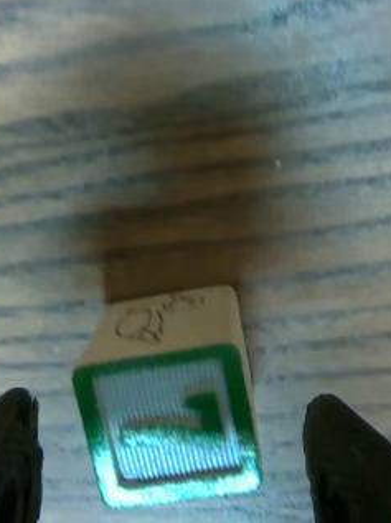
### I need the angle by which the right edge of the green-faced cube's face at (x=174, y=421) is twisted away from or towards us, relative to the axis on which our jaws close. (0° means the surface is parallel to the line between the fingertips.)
6° towards

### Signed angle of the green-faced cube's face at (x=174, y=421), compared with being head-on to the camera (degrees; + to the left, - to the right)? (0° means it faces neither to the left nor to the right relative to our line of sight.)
7

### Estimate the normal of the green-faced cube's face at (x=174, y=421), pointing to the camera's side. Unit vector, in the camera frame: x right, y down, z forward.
(-0.08, 0.05, -1.00)

